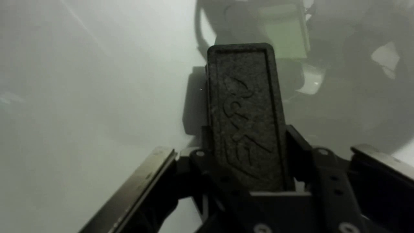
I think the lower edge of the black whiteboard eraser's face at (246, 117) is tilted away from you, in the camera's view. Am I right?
no
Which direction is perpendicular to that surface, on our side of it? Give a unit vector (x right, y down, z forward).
(0.04, -0.33, -0.94)
